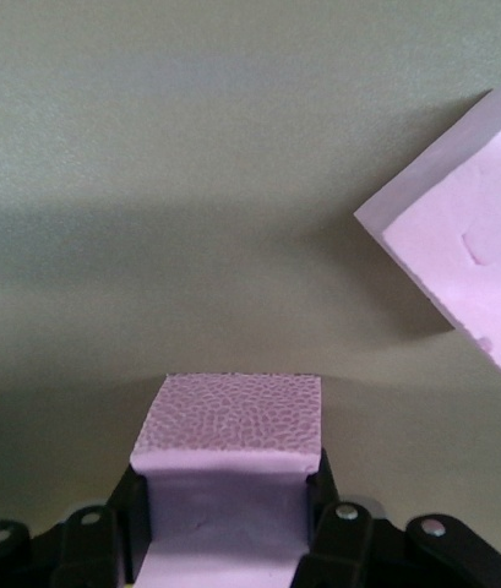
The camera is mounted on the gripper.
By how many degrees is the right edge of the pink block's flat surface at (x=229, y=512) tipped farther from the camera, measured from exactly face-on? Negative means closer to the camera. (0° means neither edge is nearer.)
-8

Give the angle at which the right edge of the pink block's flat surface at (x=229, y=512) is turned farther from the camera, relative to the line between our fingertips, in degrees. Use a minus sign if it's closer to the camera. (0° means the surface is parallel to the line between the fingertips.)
-4

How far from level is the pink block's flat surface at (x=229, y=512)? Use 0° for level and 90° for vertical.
5 degrees

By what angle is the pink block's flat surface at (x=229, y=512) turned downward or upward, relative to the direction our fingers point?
Down by 2 degrees

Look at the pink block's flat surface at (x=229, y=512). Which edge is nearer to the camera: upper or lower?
Upper

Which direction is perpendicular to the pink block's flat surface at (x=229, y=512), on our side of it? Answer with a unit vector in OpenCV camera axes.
x=-0.08, y=0.15, z=-0.99

